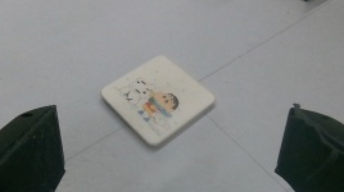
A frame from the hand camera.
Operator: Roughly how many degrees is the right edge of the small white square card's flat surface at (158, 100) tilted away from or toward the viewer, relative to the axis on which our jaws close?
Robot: 0 deg
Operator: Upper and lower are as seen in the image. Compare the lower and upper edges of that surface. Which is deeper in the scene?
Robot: the upper edge
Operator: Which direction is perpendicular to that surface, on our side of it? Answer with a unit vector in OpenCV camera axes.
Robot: [0.05, -0.65, -0.76]
